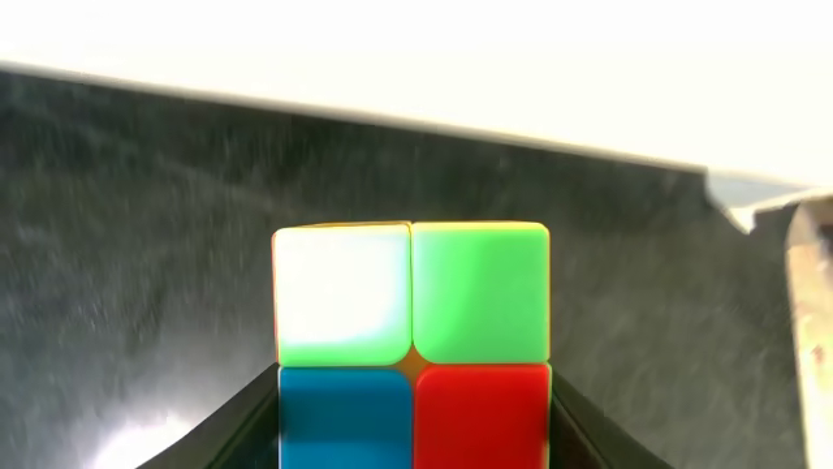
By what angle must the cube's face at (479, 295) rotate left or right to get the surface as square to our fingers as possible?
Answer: Turn it right by 1 deg.
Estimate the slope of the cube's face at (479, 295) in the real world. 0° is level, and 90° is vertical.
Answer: 13 deg.
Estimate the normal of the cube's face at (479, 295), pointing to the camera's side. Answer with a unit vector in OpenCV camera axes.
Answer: [-0.01, -0.10, -0.99]
